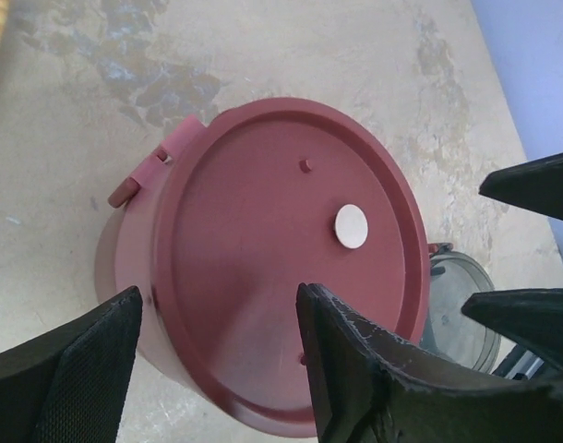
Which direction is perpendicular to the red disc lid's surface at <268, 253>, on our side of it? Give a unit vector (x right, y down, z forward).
(0.55, -0.14, -0.82)
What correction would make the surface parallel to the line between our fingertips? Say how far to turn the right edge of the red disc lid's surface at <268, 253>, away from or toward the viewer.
Turn it 28 deg toward the viewer.
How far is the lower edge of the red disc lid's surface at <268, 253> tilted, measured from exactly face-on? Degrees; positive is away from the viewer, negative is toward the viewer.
-5
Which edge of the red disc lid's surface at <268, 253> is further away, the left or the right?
Right.
